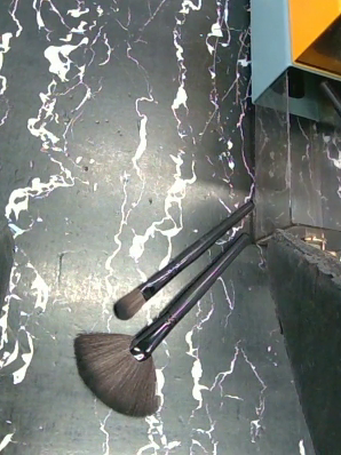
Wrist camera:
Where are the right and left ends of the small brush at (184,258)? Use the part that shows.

(253,202) and (115,315)

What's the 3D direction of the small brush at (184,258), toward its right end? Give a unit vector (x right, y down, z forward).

x=0.72, y=-0.55, z=0.42

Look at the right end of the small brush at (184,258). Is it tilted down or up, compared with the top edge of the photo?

Up.

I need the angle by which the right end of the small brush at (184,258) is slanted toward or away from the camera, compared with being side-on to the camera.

Away by 24 degrees.

